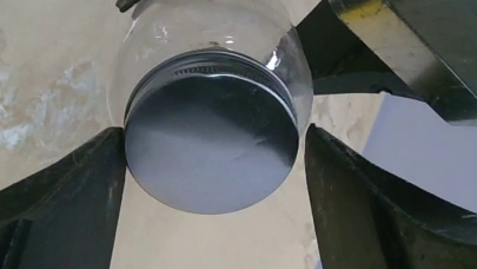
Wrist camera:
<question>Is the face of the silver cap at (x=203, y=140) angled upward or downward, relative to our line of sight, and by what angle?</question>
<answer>36 degrees down</answer>
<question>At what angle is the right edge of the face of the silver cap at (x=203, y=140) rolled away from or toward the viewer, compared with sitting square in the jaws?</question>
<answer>3 degrees away</answer>
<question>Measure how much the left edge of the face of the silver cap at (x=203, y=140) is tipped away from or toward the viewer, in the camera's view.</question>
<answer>1 degree toward</answer>
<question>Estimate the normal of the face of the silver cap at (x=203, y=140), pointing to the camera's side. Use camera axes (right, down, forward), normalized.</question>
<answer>(0.08, 0.58, -0.81)</answer>
